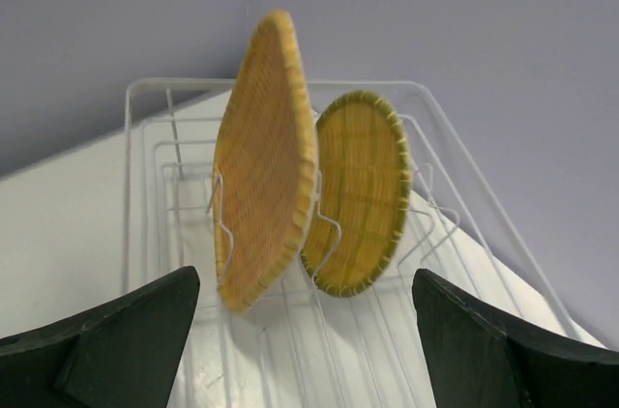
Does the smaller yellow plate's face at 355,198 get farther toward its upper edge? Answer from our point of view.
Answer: Yes
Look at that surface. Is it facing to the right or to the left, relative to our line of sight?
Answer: Left
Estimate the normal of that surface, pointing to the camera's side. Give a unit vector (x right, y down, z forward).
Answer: x=-0.88, y=-0.11, z=-0.47
